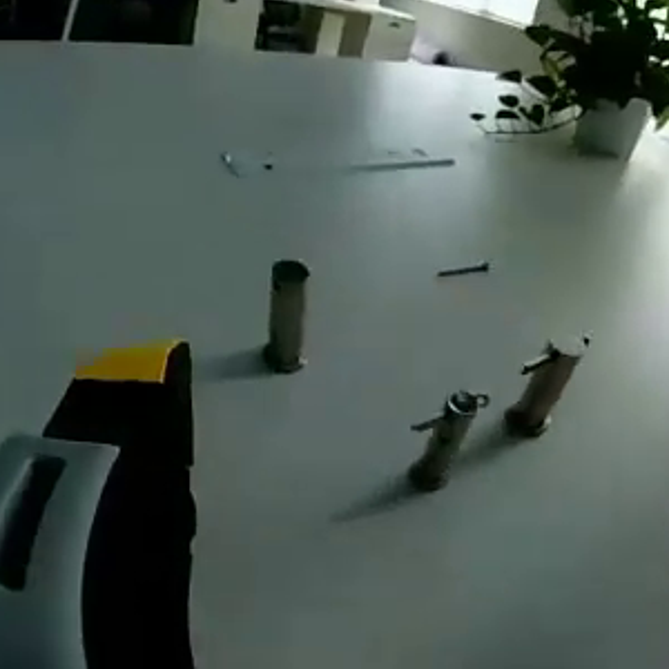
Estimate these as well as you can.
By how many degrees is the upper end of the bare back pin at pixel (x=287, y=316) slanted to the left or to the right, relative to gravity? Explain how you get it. Ends: upper (x=293, y=259); lower (x=282, y=373)
Axis, lower to upper (right, down, forward): (0.13, -0.74, -0.65)
Up: (0.14, -0.72, -0.68)
Result: Left by 1 deg
